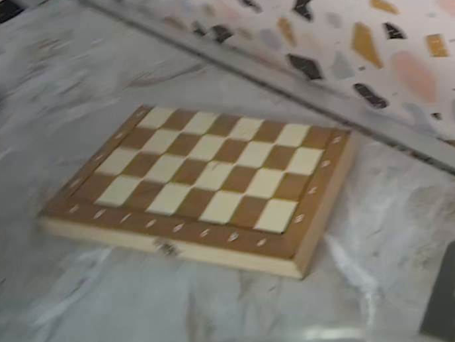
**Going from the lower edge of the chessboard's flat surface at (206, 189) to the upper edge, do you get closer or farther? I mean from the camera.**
Farther.

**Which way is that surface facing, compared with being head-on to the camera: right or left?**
Left.

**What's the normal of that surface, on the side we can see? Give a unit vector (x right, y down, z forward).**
[-0.36, -0.60, -0.71]

